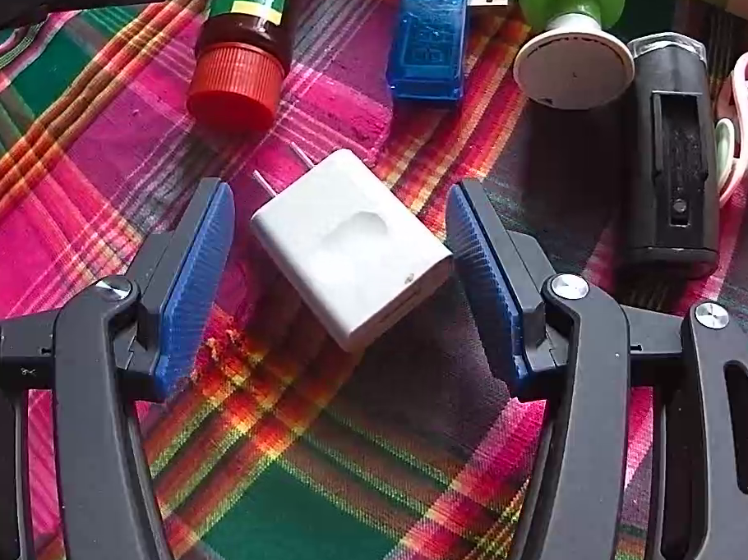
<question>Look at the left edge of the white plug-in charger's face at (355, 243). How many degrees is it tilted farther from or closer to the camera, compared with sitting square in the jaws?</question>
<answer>13° farther</answer>
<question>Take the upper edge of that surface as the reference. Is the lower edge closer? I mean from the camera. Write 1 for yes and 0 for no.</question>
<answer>1</answer>
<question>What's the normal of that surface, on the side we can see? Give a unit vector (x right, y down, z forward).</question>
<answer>x=-0.16, y=-0.26, z=-0.95</answer>
